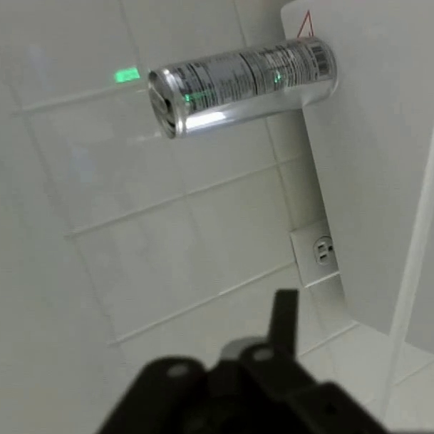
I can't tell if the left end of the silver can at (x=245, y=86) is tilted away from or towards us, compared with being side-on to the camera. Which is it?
Towards.
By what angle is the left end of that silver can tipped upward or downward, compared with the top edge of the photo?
Down by 12 degrees.
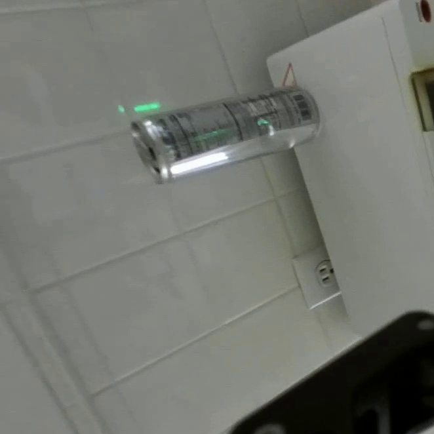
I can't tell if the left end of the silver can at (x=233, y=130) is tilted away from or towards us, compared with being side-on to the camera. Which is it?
Towards.
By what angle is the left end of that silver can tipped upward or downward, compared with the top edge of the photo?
Down by 14 degrees.
